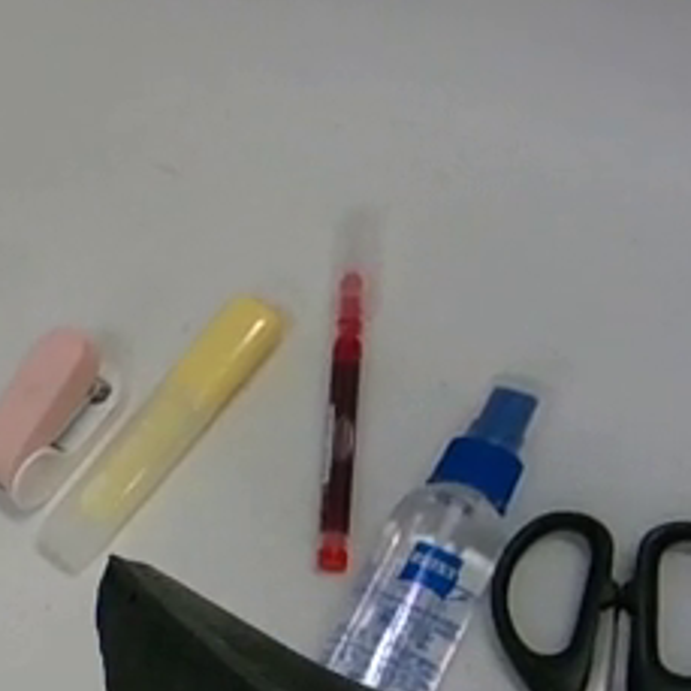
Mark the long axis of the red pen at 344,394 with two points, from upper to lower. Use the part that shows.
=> 358,212 and 330,572
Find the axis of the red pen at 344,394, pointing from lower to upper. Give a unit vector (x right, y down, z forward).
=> [0.05, -0.84, 0.54]
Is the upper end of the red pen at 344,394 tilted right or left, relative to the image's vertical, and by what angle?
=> Right by 4 degrees
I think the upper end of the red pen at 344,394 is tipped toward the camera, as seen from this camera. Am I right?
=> No
